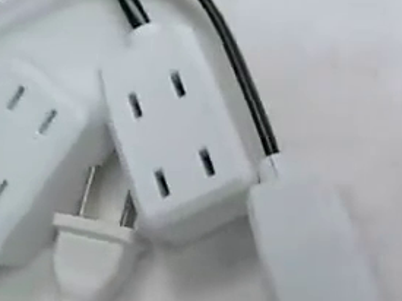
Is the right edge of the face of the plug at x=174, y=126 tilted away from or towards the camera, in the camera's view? towards
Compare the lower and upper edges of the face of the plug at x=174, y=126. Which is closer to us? lower
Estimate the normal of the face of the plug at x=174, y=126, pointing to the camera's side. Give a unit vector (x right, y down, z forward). (-0.26, -0.15, -0.96)
